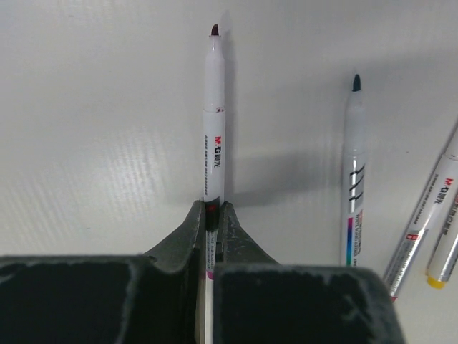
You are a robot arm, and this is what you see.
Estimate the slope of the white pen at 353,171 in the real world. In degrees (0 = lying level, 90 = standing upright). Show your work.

Ends: upper 356,75; lower 349,266
Axis, lower to upper (right, down, forward): (-0.14, -0.91, -0.39)
Up: (-0.01, 0.44, -0.90)
Result: 3°

